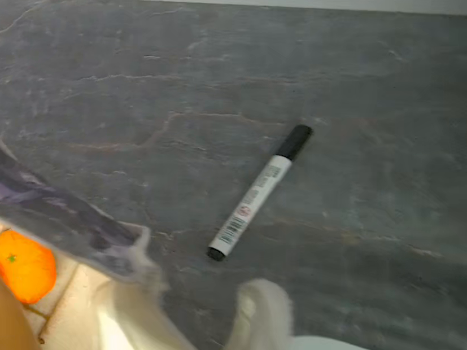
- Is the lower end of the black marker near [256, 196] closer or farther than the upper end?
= Closer
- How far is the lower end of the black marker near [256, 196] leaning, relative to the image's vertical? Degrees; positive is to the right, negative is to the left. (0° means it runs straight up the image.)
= -35
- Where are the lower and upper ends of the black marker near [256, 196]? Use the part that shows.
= [211, 258] and [305, 125]
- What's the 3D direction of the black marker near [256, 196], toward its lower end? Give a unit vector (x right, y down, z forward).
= [-0.46, 0.77, -0.45]
